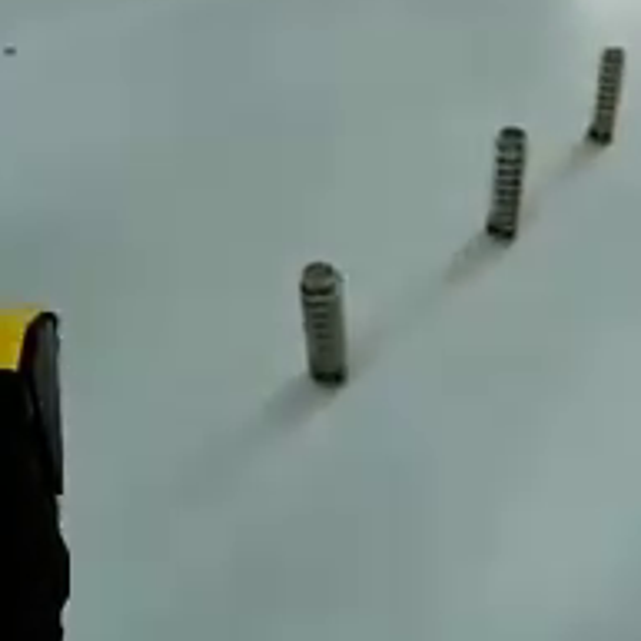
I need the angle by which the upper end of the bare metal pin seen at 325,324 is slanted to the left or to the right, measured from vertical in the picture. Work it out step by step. Ends: upper 320,263; lower 330,384
Result: to the left by 5°
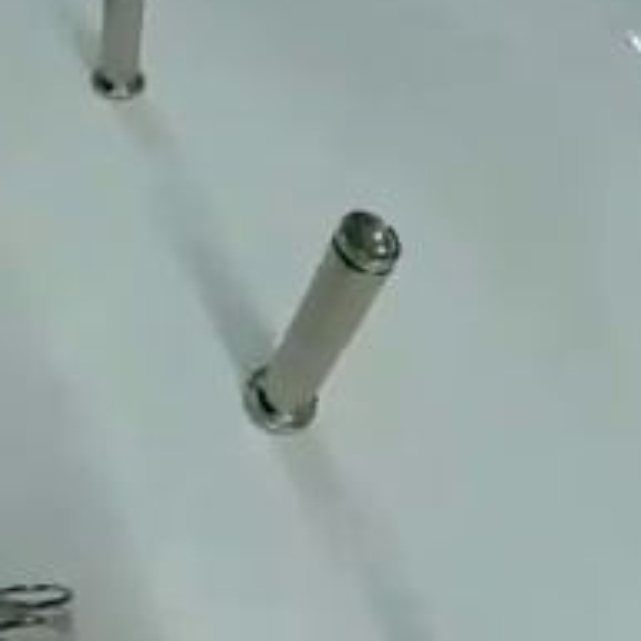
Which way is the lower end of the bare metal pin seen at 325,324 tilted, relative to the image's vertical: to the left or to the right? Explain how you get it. Ends: lower 264,428; upper 382,218
Result: to the left
